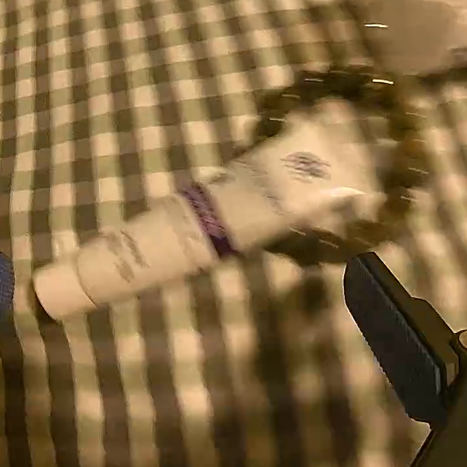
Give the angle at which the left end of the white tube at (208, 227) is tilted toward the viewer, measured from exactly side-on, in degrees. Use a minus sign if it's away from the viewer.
0
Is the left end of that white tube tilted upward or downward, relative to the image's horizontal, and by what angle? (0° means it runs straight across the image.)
Down by 26 deg.
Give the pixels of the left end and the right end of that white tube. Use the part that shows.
(38, 300) and (371, 141)
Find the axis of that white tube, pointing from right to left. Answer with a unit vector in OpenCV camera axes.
[-0.90, 0.44, -0.05]
